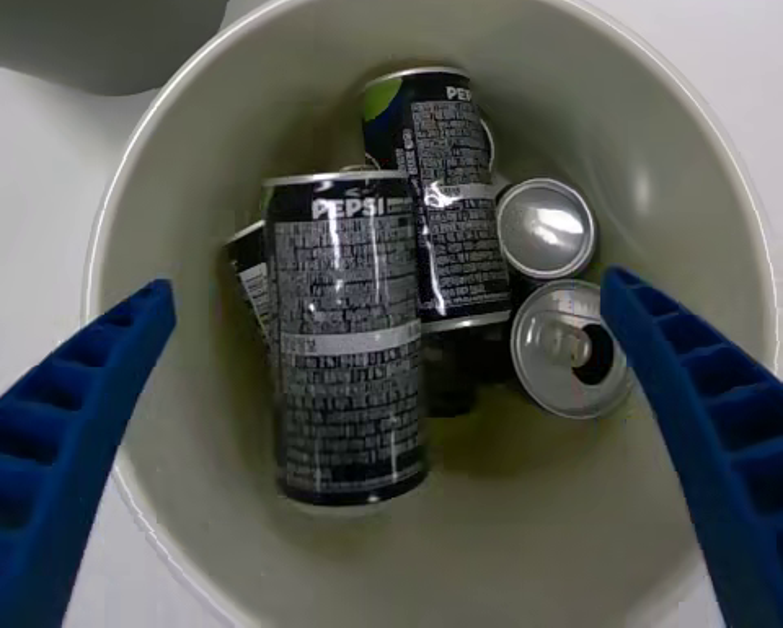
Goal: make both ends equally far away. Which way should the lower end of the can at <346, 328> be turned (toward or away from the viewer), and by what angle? Turn it toward the viewer by 5°.
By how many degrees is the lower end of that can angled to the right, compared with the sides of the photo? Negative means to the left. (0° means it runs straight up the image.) 0
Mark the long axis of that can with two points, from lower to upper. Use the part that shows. <347, 508> and <346, 172>
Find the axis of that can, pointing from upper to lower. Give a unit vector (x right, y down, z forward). (0.02, 1.00, 0.06)
